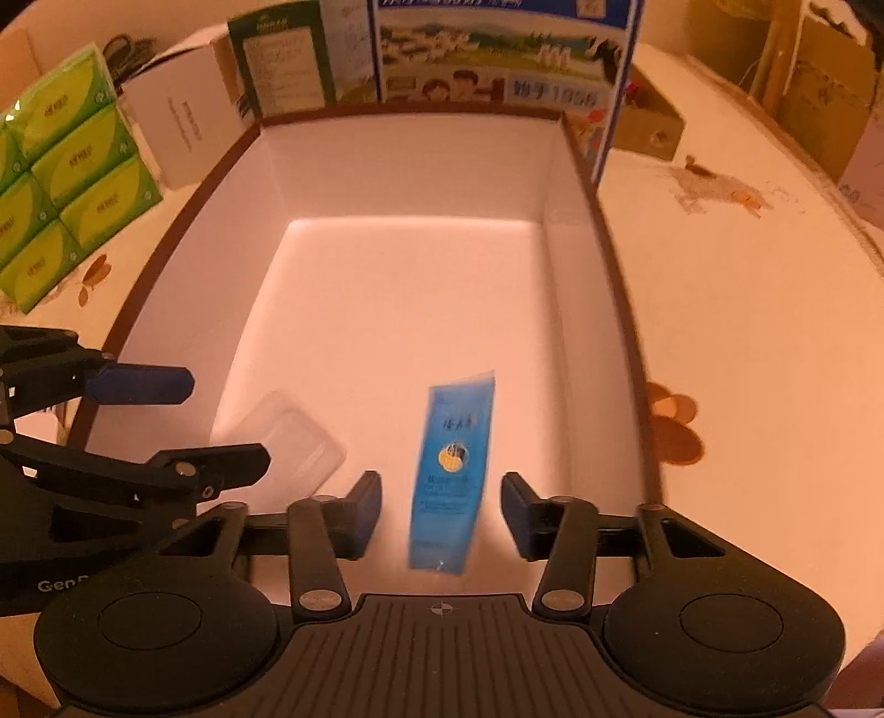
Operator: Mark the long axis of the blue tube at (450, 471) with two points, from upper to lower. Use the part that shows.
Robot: (463, 371) and (436, 571)
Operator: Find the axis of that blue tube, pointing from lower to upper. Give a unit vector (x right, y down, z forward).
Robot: [0.13, -0.75, 0.65]
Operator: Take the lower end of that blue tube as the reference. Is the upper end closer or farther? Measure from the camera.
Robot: farther
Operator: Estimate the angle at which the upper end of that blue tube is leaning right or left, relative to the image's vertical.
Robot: 8° right
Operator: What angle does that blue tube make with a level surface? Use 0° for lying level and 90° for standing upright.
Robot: 10°
